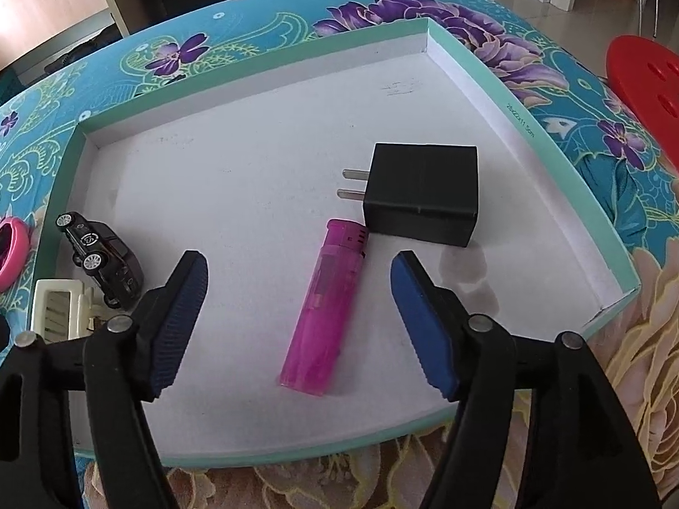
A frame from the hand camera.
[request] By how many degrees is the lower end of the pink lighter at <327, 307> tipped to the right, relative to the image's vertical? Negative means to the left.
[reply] -16
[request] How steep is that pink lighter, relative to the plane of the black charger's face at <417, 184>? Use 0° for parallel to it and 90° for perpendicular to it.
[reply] 0°
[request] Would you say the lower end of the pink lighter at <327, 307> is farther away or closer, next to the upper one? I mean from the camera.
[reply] closer
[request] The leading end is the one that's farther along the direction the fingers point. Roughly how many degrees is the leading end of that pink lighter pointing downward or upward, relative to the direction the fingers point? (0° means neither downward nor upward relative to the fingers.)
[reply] up by 43°
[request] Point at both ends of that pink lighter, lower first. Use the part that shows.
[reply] <302, 392> and <350, 220>
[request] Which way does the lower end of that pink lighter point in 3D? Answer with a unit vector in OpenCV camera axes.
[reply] (-0.23, 0.92, -0.33)
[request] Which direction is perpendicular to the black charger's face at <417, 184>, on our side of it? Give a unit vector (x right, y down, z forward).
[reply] (-0.16, -0.37, -0.92)
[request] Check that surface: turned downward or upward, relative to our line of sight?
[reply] up
